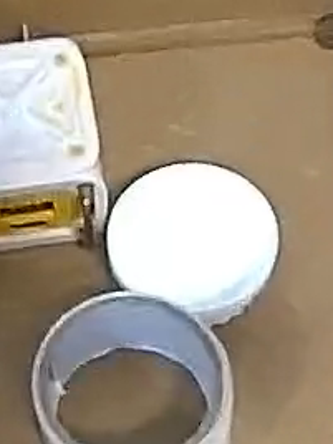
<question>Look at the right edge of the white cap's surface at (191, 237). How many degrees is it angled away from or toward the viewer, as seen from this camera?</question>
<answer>4° away</answer>
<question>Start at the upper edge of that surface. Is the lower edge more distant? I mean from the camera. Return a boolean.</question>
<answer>False</answer>
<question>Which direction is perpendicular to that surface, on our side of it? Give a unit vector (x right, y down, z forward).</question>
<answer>(0.05, -0.44, -0.90)</answer>
